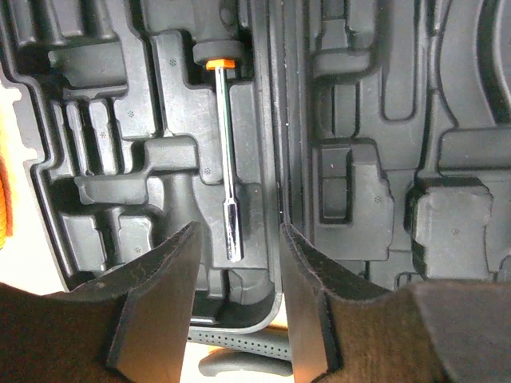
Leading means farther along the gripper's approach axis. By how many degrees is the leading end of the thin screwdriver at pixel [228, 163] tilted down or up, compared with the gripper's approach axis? Up by 53 degrees.
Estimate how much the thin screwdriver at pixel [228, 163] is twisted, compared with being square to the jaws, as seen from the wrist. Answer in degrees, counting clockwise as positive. -4
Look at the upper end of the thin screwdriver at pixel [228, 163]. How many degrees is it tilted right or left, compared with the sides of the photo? Left by 4 degrees.
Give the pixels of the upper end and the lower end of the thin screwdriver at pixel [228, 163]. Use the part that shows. [220, 59] and [235, 261]
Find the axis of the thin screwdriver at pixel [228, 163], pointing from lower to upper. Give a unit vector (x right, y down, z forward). x=-0.05, y=-0.97, z=-0.22
